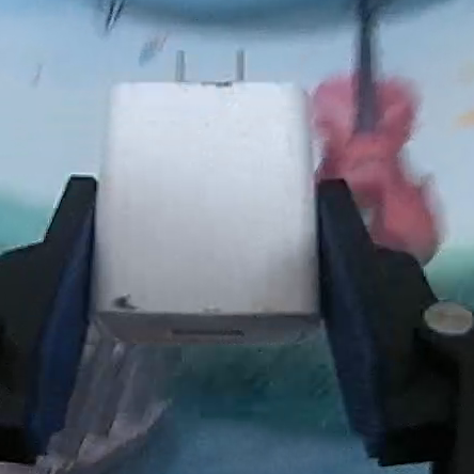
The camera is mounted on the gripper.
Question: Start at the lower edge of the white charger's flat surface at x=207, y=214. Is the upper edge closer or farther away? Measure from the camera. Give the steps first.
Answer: Normal (right, down, forward): (0.00, -0.25, -0.97)
Result: farther away

